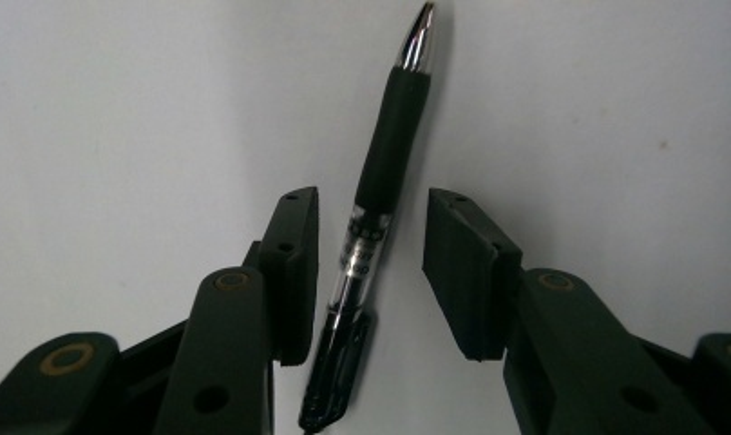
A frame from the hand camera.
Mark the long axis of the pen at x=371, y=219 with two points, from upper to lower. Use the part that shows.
x=428, y=2 and x=315, y=434

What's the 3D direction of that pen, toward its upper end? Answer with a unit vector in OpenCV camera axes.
[0.23, -0.91, -0.34]

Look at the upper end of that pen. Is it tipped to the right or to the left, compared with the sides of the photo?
right

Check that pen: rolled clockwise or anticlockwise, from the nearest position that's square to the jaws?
clockwise

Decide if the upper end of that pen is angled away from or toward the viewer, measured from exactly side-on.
toward

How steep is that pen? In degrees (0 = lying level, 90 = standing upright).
1°

